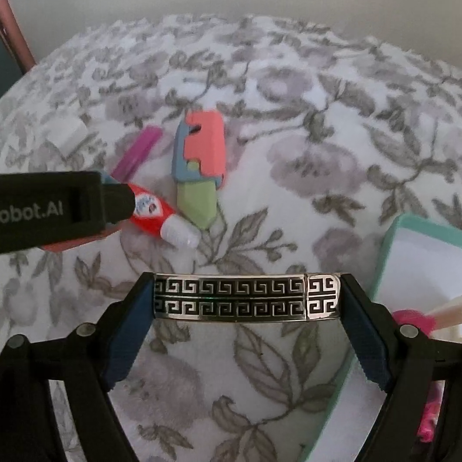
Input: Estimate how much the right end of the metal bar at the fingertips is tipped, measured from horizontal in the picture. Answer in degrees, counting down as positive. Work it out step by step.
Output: Ends: right x=341, y=294; left x=153, y=298
Result: -1
